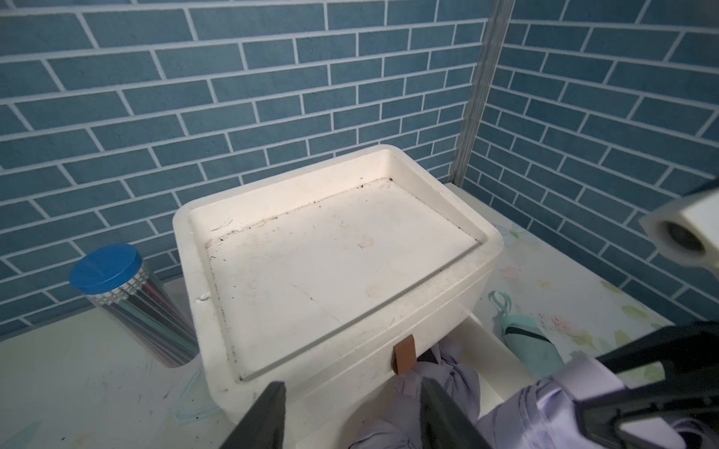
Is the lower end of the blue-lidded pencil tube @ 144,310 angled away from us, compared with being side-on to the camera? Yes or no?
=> yes
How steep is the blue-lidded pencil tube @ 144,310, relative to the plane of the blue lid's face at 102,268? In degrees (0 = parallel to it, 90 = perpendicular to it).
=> 82 degrees
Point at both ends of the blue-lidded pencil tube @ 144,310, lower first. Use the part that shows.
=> 189,362 and 93,251
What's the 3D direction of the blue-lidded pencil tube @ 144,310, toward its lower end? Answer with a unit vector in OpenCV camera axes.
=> (0.01, 0.80, 0.60)
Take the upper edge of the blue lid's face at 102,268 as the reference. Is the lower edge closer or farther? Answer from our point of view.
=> closer
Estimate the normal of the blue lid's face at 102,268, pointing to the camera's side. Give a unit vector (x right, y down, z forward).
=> (0.02, -0.71, -0.70)
